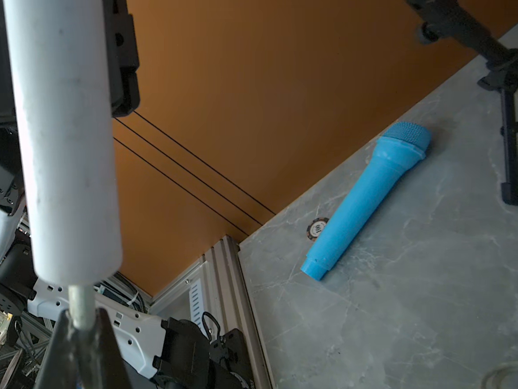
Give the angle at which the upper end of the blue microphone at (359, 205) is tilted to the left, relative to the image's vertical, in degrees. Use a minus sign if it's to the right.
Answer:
-36
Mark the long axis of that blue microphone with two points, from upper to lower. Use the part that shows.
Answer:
(418, 124) and (307, 274)
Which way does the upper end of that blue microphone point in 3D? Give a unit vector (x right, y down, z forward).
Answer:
[0.54, -0.84, 0.03]
